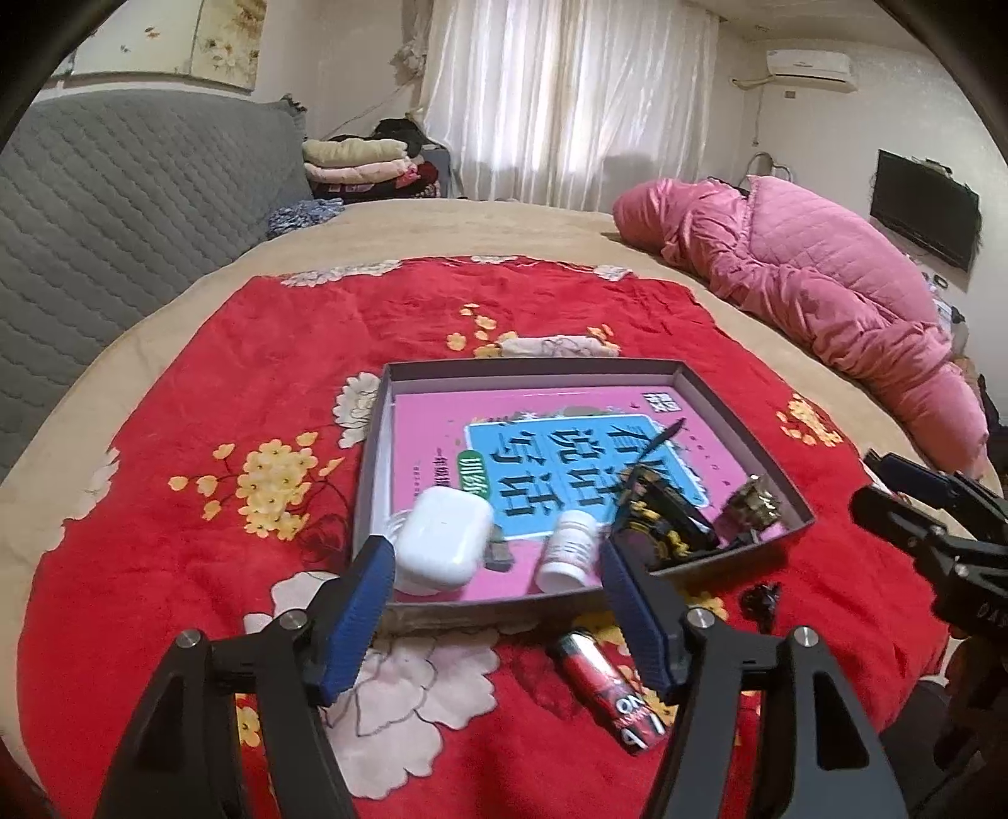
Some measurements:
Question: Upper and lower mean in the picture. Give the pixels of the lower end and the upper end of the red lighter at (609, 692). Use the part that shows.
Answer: (655, 745) and (563, 636)

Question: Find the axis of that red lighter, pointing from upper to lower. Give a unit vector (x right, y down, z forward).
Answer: x=0.53, y=0.51, z=-0.68

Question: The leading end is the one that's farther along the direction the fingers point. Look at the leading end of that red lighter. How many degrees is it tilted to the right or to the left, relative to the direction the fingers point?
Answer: 34 deg to the left

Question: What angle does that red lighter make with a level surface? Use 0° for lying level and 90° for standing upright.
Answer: 3 deg

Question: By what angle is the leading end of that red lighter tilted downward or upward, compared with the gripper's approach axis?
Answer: 25 deg upward

